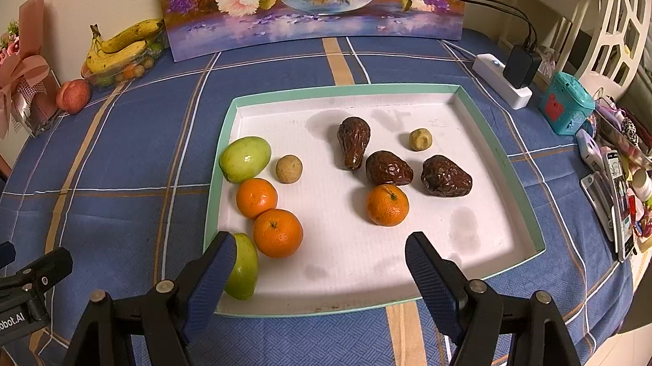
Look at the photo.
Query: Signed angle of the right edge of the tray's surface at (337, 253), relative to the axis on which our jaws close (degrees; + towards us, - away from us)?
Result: 2
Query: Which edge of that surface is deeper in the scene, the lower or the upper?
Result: Upper
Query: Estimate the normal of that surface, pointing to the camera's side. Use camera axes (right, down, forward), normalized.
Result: [-0.01, -0.53, -0.85]
